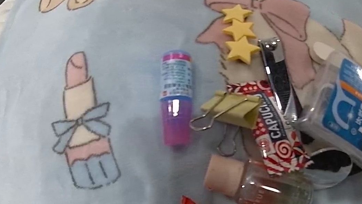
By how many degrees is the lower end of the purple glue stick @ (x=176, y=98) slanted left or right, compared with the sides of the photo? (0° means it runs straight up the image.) 1 degree left
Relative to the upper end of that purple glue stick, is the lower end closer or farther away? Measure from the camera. closer
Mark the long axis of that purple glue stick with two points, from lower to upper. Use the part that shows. (x=175, y=147) and (x=177, y=50)
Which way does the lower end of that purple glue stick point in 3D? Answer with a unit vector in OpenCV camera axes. [-0.01, 0.98, -0.18]
